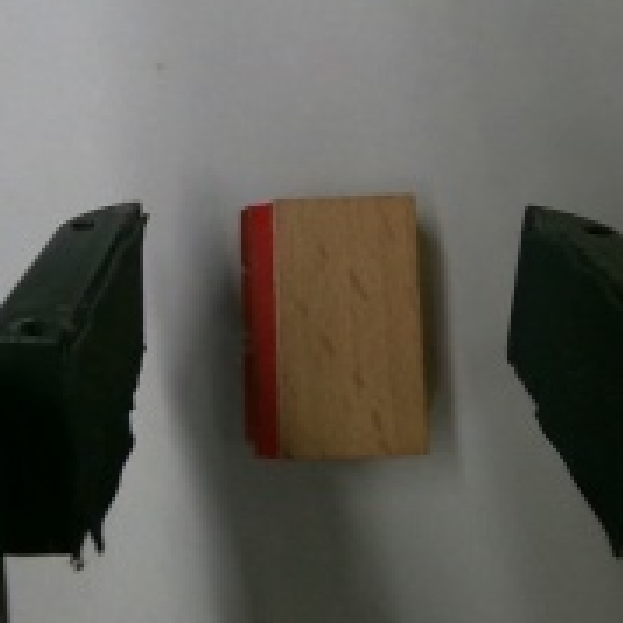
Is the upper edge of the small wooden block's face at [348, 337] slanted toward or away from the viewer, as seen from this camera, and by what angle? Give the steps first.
Normal (right, down, forward): x=0.02, y=0.00, z=-1.00
Result: 2 degrees toward.

